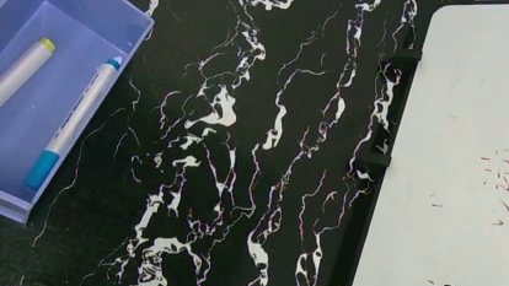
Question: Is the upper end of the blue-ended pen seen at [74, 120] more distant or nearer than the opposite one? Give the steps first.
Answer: Ends: upper [117, 55]; lower [30, 187]
Axis, lower to upper (right, down, forward): (0.42, -0.82, 0.37)
Result: More distant.

